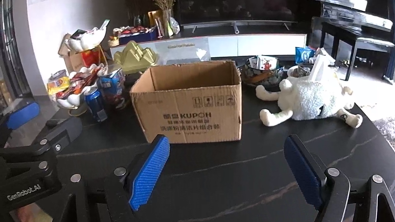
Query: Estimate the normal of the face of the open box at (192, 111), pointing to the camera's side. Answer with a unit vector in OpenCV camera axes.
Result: (-0.07, 0.60, -0.79)
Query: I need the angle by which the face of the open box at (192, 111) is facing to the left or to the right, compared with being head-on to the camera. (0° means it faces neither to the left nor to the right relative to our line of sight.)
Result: To the left by 7 deg.
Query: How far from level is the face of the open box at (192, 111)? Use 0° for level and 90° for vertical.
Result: 89 deg.
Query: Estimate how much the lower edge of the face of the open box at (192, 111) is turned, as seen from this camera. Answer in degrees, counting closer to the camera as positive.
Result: -38
